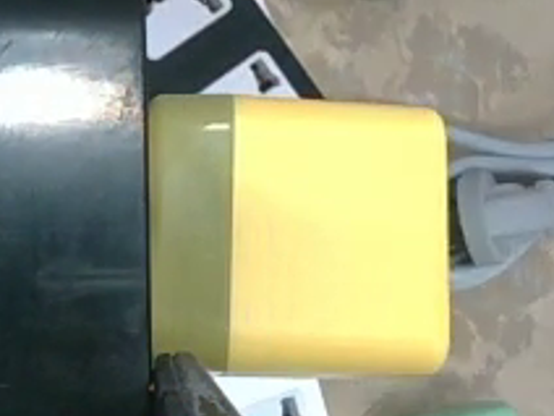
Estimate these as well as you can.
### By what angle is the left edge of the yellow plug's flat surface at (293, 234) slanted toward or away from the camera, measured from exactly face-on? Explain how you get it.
Normal (right, down, forward): (0.19, -0.18, -0.97)
Result: Toward by 12°.

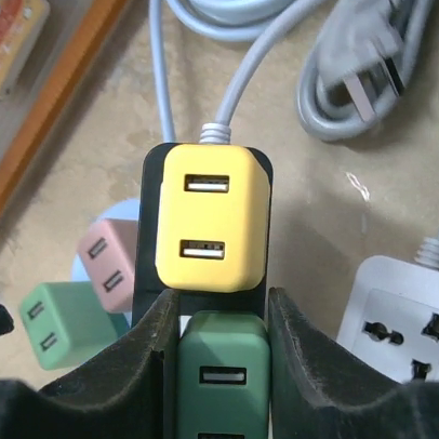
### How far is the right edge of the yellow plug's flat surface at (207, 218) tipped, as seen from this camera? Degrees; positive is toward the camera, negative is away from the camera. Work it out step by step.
Normal (right, down, forward): (-0.11, -0.06, -0.99)
Result: 8

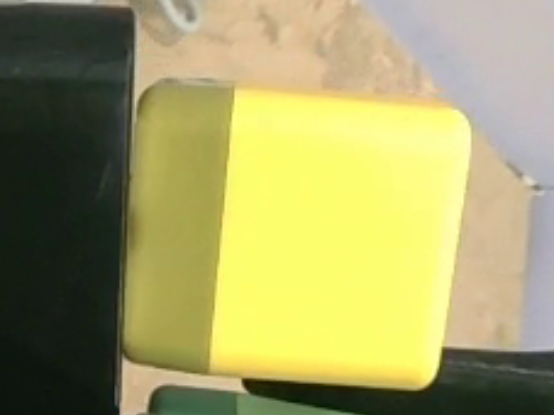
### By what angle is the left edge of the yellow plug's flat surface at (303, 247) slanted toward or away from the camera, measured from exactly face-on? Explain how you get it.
Normal (right, down, forward): (0.19, 0.12, -0.97)
Result: Toward by 13°.

